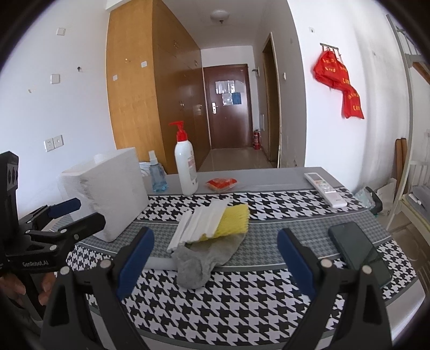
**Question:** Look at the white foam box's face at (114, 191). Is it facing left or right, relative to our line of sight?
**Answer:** Right.

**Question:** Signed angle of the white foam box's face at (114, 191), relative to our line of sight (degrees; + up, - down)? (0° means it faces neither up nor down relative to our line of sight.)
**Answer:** -4

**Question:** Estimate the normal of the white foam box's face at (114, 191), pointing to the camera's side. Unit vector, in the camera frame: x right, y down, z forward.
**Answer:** (0.96, 0.01, -0.27)

